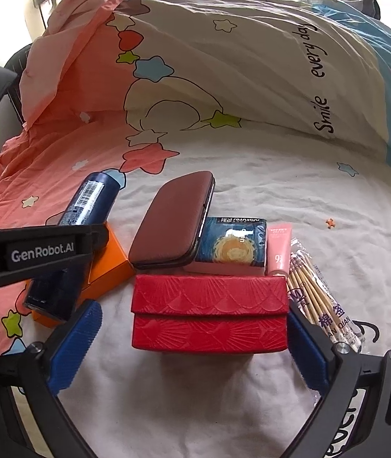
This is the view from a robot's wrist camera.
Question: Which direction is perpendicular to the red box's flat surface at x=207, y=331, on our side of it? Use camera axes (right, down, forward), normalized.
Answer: [-0.06, -0.46, -0.89]

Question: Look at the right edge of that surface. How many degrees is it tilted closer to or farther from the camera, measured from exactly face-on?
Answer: 0°

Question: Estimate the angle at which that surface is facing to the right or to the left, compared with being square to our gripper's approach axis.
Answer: 7° to the left

